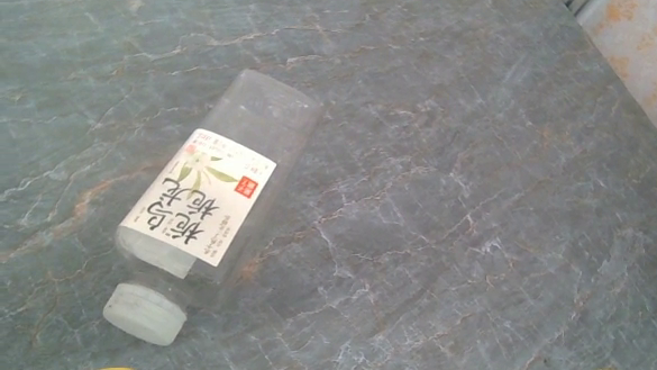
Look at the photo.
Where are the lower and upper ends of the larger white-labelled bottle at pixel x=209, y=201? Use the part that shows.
x=127, y=332 and x=286, y=80
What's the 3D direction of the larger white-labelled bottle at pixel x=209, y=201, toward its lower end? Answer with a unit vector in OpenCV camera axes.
(-0.35, 0.75, -0.56)
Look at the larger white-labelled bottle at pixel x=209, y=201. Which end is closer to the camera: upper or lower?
The lower end
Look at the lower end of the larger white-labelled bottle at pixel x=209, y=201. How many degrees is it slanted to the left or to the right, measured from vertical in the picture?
To the left by 32 degrees
